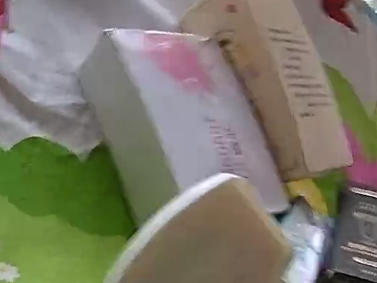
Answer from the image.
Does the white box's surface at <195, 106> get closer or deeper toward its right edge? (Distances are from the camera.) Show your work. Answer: Normal (right, down, forward): (0.58, -0.43, -0.69)
Result: deeper
